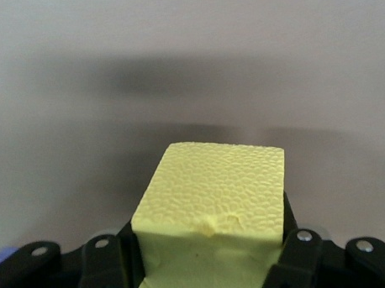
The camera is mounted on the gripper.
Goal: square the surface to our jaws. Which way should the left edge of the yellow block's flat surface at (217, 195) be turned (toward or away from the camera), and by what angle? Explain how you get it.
Normal (right, down, forward): x=-0.06, y=-0.87, z=-0.49
Line between the fingertips: x=0.99, y=0.00, z=-0.13
Result: turn it 1° away from the camera
